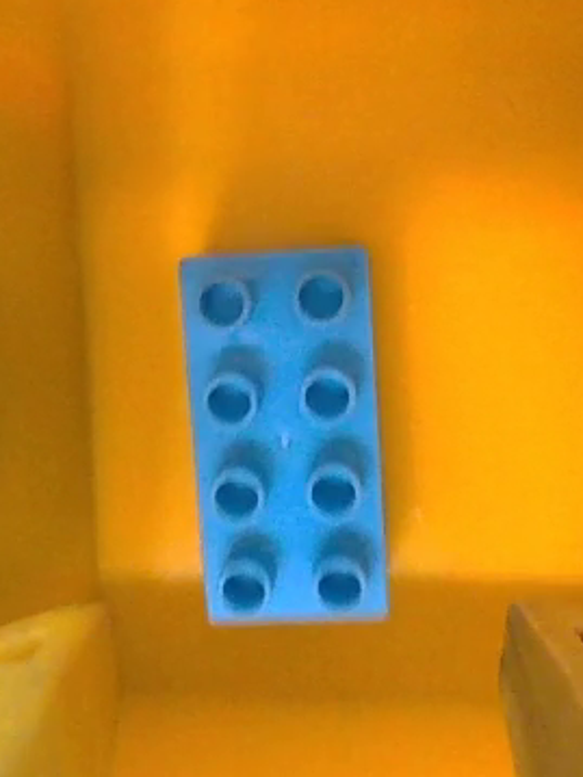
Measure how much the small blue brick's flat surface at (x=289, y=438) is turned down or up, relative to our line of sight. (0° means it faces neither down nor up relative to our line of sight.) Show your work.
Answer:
Normal (right, down, forward): x=-0.08, y=0.18, z=-0.98
Result: 14° down.
